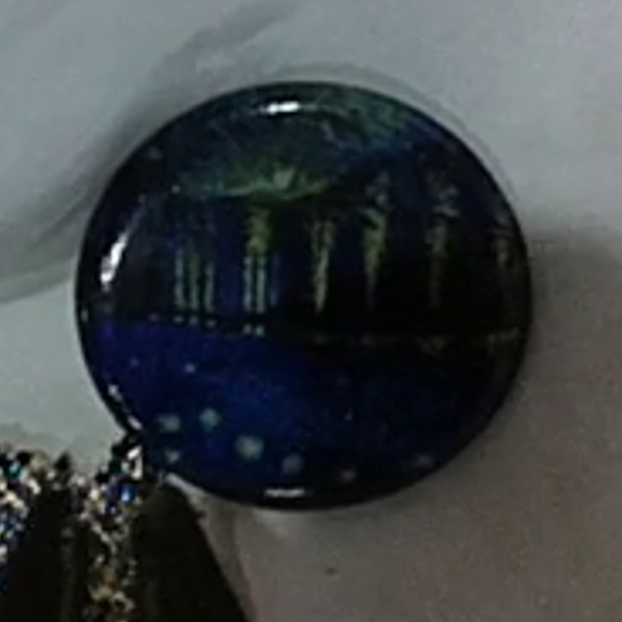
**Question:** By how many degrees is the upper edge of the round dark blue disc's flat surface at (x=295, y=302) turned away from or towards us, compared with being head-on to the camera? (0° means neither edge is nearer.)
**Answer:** towards by 5°

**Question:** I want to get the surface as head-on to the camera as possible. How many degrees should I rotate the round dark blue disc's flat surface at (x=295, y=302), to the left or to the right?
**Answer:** turn it right by 5°

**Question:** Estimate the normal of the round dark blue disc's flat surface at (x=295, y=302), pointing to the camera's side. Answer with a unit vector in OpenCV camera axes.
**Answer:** [-0.07, 0.09, -0.99]

